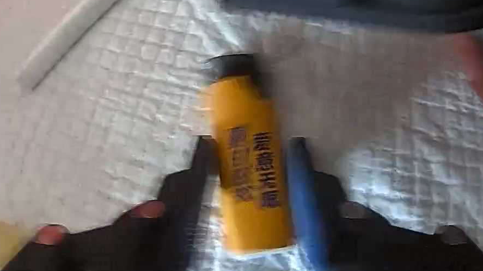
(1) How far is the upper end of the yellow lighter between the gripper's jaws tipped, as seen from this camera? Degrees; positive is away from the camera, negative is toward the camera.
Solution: 15
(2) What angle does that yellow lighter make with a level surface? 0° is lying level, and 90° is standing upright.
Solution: 1 degree
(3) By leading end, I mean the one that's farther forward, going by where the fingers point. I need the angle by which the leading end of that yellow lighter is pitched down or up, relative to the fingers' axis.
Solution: 46 degrees up
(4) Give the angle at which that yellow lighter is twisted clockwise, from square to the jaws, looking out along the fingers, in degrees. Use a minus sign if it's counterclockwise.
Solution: -10
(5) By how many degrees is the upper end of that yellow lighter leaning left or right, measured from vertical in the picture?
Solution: 8 degrees left
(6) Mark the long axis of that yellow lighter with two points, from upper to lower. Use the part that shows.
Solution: (235,53) and (262,252)
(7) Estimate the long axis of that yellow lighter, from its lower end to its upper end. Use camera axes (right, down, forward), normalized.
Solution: (-0.12, -0.95, 0.29)
